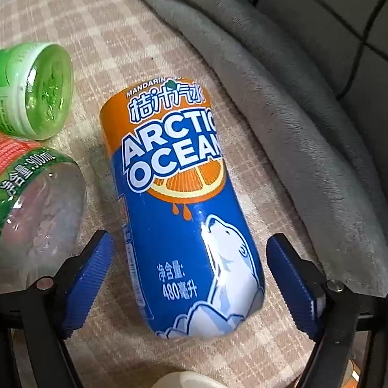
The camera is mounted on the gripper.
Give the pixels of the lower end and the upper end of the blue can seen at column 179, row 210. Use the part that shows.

column 212, row 338 and column 149, row 79

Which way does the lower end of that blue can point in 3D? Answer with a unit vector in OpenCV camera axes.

x=0.24, y=0.95, z=-0.17

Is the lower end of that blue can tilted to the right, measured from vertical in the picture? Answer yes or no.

yes

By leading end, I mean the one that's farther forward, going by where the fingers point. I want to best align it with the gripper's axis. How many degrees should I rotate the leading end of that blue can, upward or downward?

turn it 59 degrees down

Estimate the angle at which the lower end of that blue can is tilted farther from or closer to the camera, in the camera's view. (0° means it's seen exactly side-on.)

10 degrees closer

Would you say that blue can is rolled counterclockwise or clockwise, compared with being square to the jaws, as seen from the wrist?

CCW

